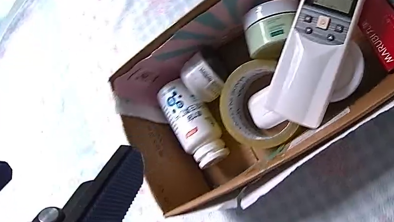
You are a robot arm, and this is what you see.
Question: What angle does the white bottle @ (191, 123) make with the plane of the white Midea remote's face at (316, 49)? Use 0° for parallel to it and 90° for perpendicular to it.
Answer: 3 degrees.

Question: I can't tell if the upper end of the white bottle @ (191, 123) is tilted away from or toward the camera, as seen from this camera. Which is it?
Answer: Away.

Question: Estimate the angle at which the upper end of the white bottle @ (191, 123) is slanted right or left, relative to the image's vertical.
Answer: 30 degrees left.

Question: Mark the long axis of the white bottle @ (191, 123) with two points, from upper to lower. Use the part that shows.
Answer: (168, 82) and (215, 162)

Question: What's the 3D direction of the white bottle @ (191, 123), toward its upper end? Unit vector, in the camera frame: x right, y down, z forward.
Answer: (-0.49, -0.83, 0.25)

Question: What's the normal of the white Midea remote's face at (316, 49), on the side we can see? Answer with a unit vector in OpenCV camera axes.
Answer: (-0.55, 0.02, -0.84)

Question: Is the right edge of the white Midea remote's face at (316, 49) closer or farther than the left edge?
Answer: Closer.

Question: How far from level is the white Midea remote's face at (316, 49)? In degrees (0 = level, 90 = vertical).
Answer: 3 degrees.

